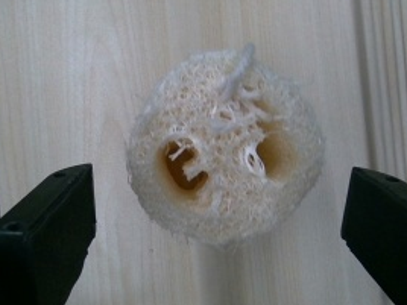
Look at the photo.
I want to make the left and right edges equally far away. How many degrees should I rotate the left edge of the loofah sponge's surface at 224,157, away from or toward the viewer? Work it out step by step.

Normal (right, down, forward): x=0.02, y=0.17, z=-0.99
Result: turn it away from the viewer by 5°

